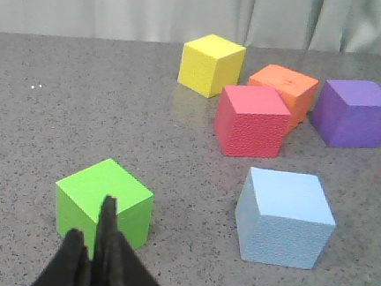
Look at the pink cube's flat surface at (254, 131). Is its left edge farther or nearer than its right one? nearer
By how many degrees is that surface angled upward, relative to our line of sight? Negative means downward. -37
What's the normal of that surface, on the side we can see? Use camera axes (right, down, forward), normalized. x=0.16, y=0.60, z=-0.78
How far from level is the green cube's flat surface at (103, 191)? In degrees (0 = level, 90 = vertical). 0 deg
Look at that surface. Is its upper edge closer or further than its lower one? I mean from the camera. further
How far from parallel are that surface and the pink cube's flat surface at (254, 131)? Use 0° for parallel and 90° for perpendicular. 89 deg
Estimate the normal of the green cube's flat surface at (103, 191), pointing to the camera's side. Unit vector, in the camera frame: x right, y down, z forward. x=0.17, y=-0.80, z=-0.57
